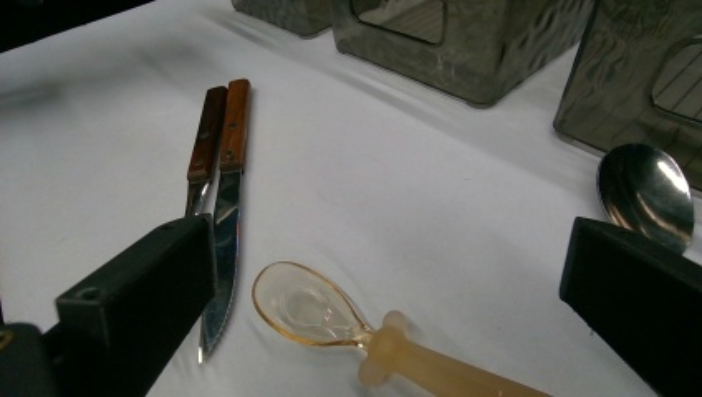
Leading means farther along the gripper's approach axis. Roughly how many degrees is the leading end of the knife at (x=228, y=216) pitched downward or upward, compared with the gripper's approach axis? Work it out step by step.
Ends: upper (x=239, y=78); lower (x=216, y=362)
Axis, lower to upper (right, down, forward): [-0.16, -0.74, 0.65]
Fingers: [-0.01, -0.31, 0.95]
Result: upward by 31 deg
